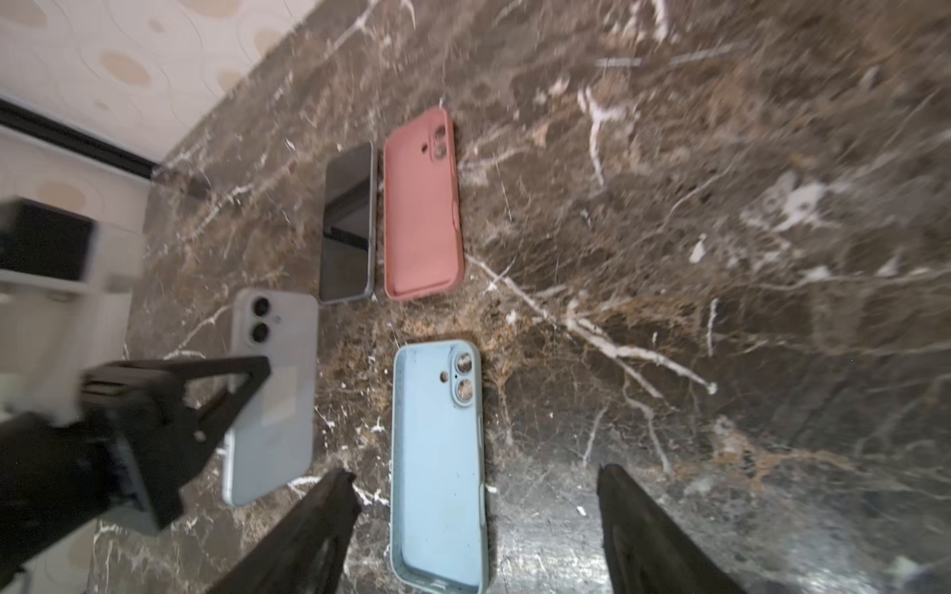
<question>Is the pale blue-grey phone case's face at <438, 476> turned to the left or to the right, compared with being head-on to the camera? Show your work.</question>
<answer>Normal (right, down, forward): [-0.49, -0.18, -0.85]
Result: left</answer>
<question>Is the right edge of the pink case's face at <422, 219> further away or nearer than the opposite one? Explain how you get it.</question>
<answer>Normal (right, down, forward): [-0.49, -0.17, -0.85]
Result: nearer</answer>
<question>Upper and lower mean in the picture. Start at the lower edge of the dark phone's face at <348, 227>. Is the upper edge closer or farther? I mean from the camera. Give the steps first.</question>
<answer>Normal (right, down, forward): [-0.50, -0.16, -0.85]
Result: farther</answer>
